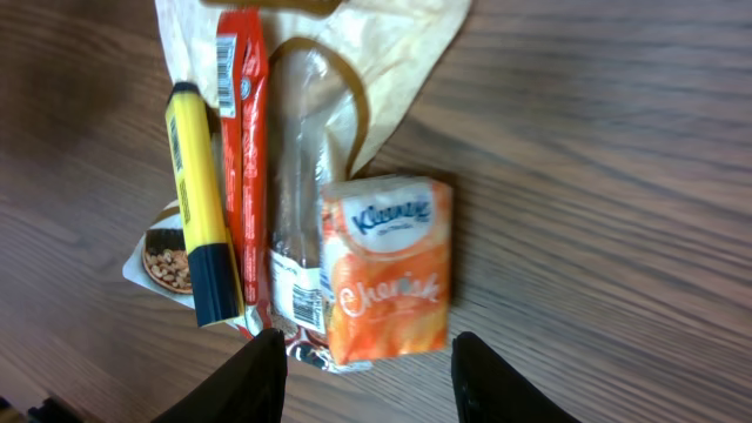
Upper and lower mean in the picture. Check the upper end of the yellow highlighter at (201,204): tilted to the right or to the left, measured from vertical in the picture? left
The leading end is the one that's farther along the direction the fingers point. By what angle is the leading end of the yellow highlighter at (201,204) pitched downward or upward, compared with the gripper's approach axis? up by 55 degrees
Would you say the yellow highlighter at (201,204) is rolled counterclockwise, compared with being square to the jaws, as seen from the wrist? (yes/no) yes
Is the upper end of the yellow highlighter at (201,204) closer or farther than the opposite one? farther
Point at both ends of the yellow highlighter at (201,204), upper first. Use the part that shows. (181,82) and (220,321)
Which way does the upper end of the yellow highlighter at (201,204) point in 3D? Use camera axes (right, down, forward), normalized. x=-0.24, y=-0.96, z=0.17
